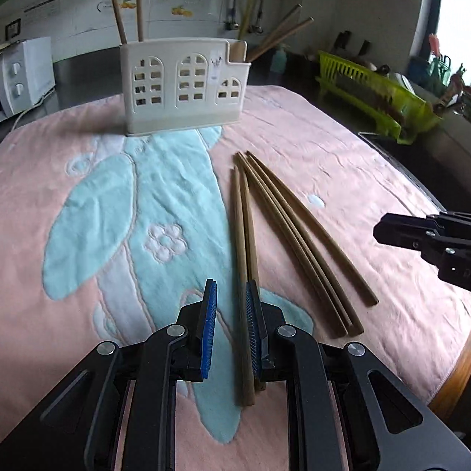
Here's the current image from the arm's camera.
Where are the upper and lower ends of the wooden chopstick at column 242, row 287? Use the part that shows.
column 235, row 167 and column 247, row 406
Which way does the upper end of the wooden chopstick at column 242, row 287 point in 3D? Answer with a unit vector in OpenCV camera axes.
x=-0.03, y=-0.80, z=0.60
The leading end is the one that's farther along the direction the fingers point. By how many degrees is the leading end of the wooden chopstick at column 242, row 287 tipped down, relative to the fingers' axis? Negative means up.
-36
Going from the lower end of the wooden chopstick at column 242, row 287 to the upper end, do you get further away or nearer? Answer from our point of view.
Further away
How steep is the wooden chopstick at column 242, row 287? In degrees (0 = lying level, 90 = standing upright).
1°
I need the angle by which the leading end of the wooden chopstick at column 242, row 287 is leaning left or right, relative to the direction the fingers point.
Left by 1°
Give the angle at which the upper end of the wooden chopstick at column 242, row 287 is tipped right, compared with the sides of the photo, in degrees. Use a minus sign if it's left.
-3
